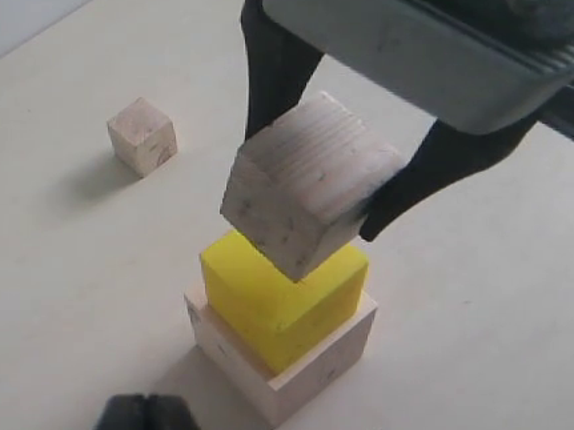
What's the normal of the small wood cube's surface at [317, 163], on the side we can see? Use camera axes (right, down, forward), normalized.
(0.19, -0.48, -0.86)
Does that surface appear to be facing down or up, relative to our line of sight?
up
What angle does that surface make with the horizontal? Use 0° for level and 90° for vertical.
11 deg
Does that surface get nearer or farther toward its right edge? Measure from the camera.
farther
